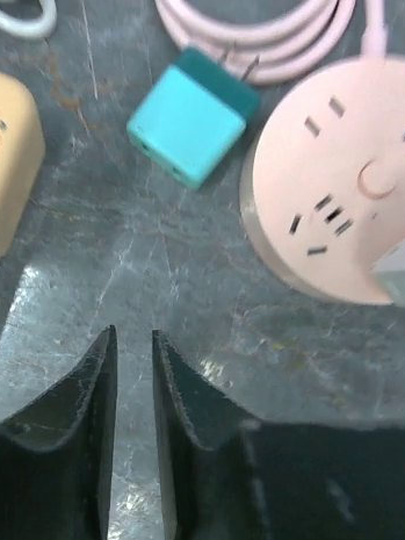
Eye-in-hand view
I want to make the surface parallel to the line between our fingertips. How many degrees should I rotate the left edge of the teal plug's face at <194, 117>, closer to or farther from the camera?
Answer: turn it closer to the camera by 3 degrees
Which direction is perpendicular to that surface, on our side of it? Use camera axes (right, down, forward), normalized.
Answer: (0.09, -0.03, -1.00)
